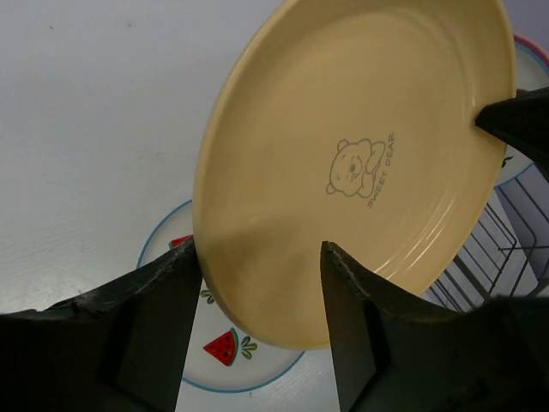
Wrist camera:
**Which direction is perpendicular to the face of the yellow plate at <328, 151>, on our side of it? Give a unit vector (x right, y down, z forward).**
x=0.52, y=0.29, z=-0.81

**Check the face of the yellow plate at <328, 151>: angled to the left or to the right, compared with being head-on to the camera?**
to the right

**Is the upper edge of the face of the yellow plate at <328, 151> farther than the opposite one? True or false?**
false

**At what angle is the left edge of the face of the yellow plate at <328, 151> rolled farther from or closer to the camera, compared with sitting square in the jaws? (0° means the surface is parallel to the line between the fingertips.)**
closer to the camera by 32 degrees

